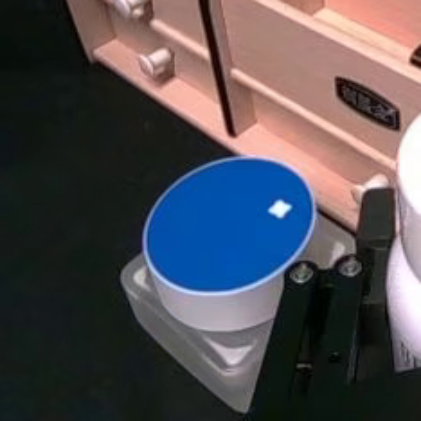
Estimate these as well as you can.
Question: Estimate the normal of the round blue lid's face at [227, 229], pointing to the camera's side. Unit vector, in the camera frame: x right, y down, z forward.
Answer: (-0.21, -0.65, -0.73)

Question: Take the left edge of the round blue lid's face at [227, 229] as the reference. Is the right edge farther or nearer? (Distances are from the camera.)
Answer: Nearer.

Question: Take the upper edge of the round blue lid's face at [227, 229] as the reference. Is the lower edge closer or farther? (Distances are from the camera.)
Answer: Closer.

